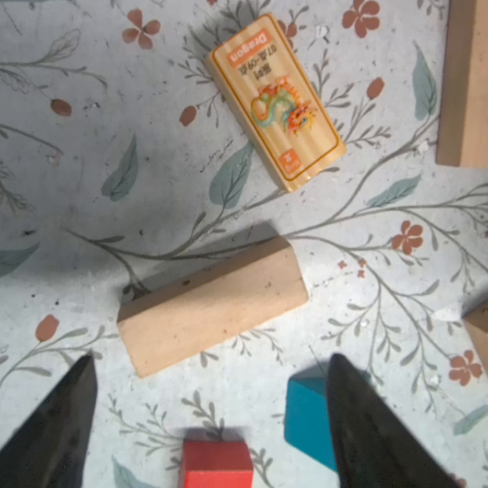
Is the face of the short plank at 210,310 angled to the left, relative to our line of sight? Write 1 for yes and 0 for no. 0
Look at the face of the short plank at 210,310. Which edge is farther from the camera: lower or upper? the lower edge
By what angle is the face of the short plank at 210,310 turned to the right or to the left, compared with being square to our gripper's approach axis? 8° to the right
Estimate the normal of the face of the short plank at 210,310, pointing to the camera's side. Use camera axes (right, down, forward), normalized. [0.23, 0.27, -0.93]
